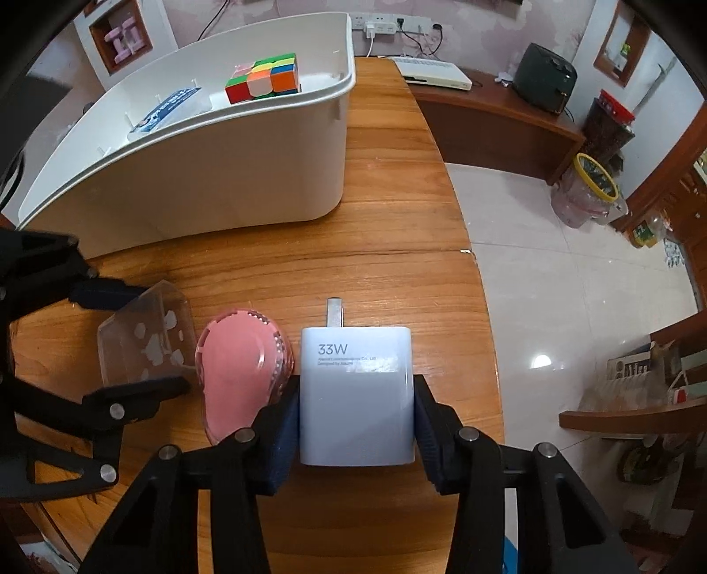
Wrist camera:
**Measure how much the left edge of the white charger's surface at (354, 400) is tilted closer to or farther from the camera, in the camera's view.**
2° farther

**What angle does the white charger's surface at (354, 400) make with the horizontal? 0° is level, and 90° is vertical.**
4°

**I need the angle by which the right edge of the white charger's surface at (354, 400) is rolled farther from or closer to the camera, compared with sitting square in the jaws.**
1° closer

